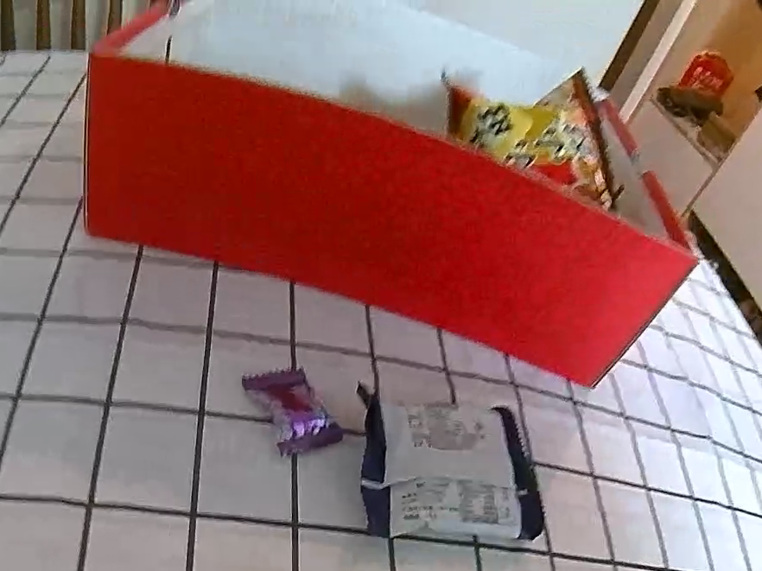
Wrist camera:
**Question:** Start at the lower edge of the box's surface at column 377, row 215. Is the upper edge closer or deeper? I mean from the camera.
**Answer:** closer

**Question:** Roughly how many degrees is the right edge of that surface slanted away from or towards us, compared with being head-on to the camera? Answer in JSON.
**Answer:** {"direction": "towards", "degrees": 8}

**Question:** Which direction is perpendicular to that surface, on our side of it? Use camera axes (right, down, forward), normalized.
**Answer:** (-0.11, 0.67, -0.73)

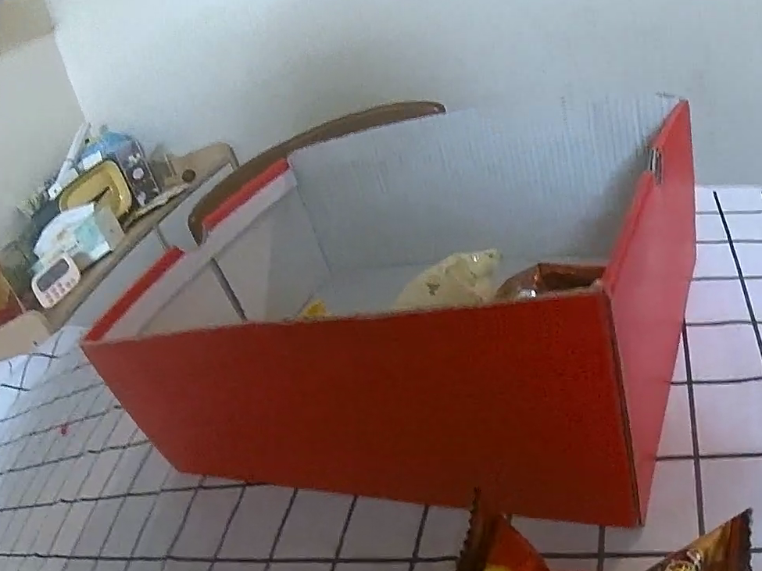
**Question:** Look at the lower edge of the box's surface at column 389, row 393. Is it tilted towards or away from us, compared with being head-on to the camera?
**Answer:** away

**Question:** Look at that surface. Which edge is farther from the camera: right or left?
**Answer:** left

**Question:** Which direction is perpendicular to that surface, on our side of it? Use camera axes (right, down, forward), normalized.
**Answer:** (-0.42, 0.63, -0.65)

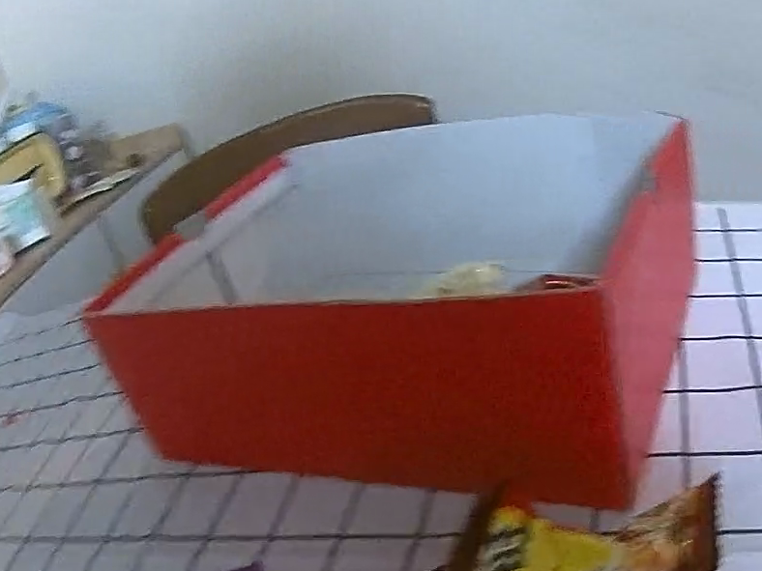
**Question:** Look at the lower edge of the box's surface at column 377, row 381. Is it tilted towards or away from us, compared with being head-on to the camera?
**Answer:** away

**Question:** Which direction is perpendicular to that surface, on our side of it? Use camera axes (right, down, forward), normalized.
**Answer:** (-0.42, 0.58, -0.70)

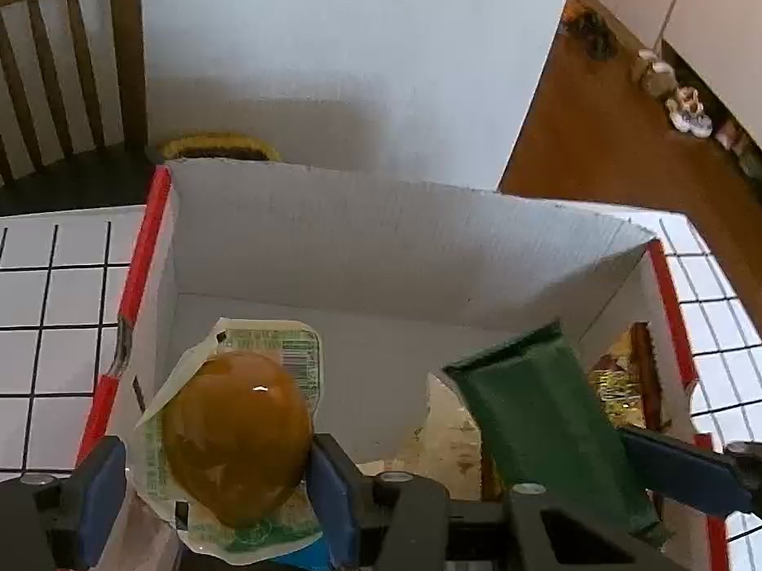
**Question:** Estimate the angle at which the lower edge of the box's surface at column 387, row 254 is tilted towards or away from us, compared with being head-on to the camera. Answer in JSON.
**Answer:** {"direction": "away", "degrees": 46}

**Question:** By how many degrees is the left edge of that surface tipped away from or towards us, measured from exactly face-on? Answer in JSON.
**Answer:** {"direction": "towards", "degrees": 4}

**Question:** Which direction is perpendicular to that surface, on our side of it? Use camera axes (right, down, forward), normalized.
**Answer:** (0.03, 0.76, -0.65)

